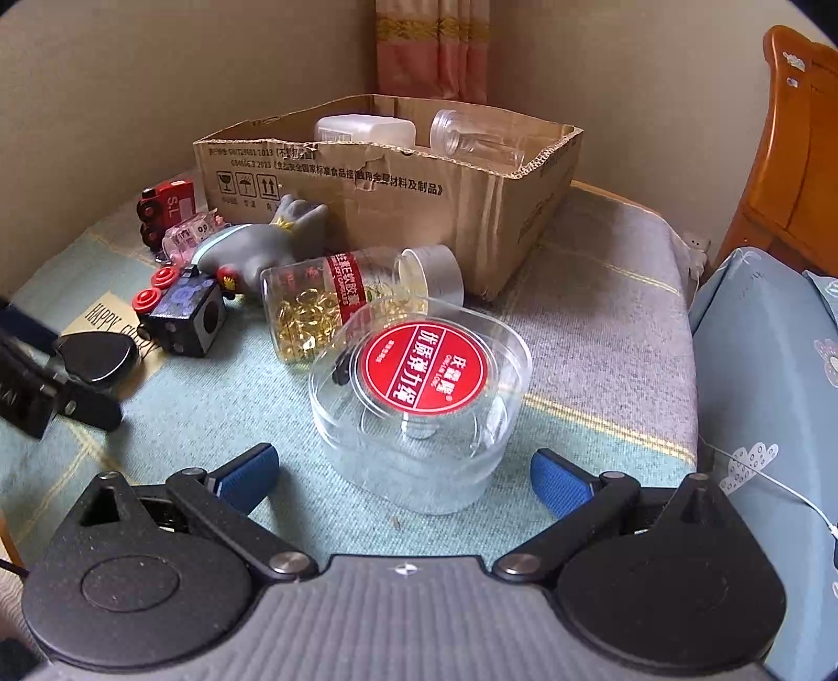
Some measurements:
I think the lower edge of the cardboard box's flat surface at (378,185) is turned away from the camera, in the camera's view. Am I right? yes
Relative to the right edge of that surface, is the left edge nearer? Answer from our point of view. no
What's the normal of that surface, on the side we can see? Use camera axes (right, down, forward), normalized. x=-0.46, y=0.59, z=-0.66
